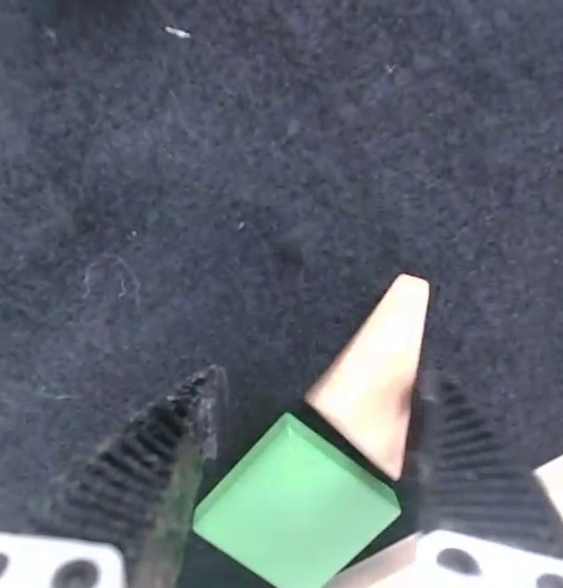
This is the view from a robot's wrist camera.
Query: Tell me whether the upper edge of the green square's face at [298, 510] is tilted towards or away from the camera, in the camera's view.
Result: towards the camera
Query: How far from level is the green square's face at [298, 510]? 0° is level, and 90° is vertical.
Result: 9°
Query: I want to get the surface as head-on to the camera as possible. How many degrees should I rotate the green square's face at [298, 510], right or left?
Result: turn it 7° right
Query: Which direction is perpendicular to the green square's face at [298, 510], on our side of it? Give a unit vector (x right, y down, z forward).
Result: (-0.11, 0.29, -0.95)
